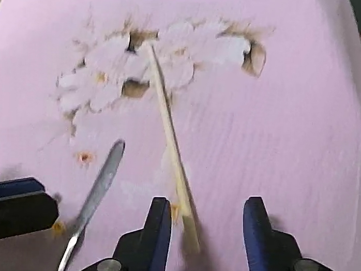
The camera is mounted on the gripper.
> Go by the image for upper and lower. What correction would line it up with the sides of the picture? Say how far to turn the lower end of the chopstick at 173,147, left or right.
Turn it 13° left.
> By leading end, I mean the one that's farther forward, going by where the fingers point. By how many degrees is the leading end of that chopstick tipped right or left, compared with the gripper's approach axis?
15° left.
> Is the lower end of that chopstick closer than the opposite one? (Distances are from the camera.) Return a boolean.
True
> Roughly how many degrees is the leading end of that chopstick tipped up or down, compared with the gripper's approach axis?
29° up.
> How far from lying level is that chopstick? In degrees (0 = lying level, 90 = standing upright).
1°.
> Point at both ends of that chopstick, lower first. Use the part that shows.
198,252 and 150,41
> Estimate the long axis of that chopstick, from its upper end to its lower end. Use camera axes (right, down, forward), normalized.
x=0.18, y=0.69, z=-0.70
